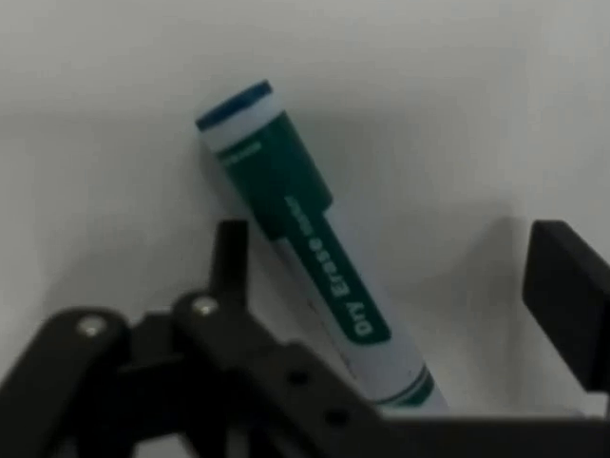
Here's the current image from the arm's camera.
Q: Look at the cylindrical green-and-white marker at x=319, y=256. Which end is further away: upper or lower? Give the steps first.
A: Ends: lower x=416, y=426; upper x=228, y=99
Axis, upper to lower (right, down, forward): x=0.48, y=0.84, z=0.23
Result: the lower end
